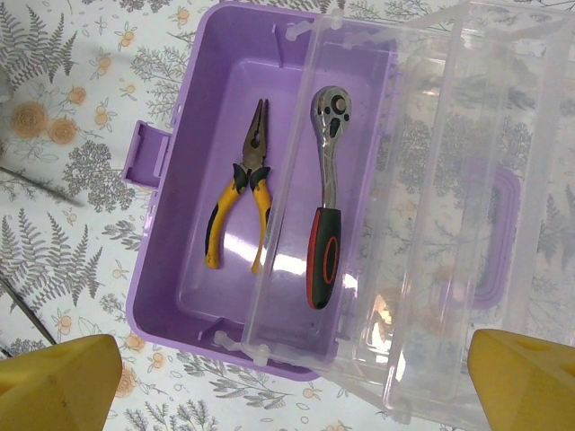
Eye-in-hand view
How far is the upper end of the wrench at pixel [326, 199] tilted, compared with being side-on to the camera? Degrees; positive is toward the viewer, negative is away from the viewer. -12
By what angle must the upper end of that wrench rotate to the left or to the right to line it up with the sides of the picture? turn it to the left by 2 degrees
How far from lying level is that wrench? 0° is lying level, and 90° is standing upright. 2 degrees
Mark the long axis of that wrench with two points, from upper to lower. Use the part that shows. [330, 86] and [322, 309]
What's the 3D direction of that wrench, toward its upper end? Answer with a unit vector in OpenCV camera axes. (0.05, -0.99, 0.14)
